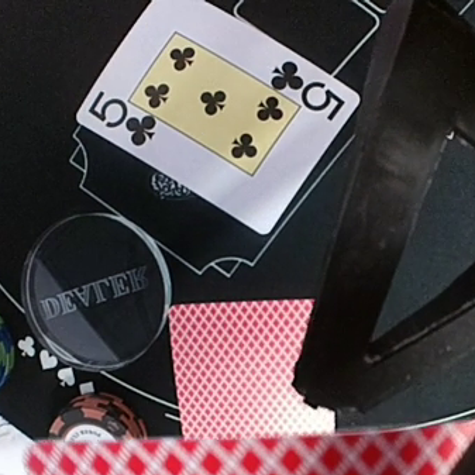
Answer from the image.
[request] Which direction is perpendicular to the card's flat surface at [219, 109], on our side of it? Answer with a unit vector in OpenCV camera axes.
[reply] x=-0.08, y=0.08, z=-0.99
